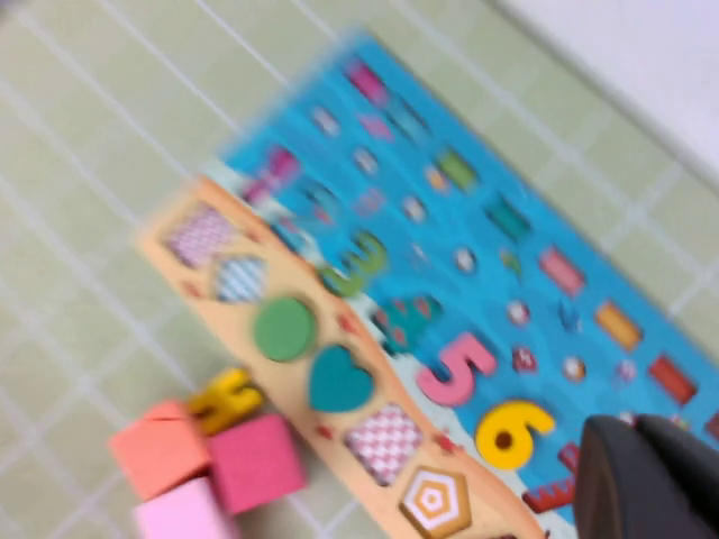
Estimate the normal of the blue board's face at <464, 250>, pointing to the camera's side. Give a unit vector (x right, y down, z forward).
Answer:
x=-0.05, y=-0.23, z=-0.97
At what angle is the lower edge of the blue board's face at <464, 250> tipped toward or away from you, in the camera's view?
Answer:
toward by 15°
